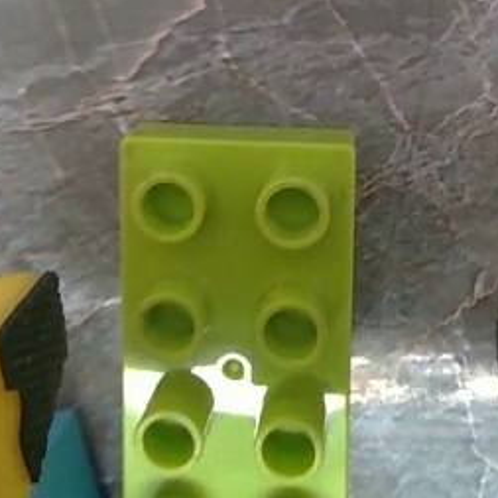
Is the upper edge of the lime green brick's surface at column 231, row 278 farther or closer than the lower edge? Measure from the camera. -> Closer
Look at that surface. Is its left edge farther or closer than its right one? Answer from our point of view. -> Farther
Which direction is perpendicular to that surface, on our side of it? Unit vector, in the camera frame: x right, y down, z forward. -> x=-0.11, y=0.35, z=-0.93
